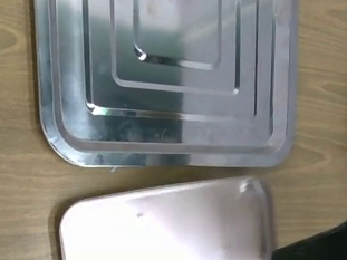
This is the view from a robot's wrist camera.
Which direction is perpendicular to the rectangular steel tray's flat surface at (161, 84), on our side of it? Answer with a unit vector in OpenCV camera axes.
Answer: (0.56, -0.14, -0.82)
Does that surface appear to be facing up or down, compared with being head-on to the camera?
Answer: up
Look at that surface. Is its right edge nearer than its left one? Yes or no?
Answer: no
